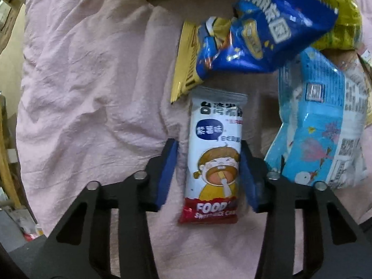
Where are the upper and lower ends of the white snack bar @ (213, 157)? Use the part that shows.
(217, 87) and (207, 226)
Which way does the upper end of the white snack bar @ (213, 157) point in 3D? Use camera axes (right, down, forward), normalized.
(0.07, -0.99, -0.07)
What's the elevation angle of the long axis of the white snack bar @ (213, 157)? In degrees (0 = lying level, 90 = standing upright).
0°
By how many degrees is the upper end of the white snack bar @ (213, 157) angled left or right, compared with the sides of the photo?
Right by 4°
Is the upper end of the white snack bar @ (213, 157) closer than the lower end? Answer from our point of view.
Yes
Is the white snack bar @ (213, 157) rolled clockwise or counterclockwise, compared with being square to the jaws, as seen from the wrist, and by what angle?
Clockwise by 4°
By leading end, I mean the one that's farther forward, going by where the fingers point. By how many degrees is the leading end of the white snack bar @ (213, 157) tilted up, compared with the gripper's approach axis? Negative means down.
66
